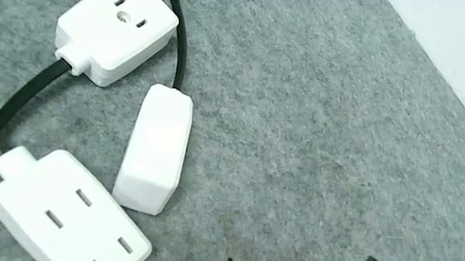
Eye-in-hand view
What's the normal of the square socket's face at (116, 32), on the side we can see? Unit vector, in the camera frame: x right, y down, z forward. (0.48, -0.36, -0.80)
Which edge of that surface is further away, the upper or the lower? The upper edge.
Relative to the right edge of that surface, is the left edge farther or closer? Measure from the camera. Closer.
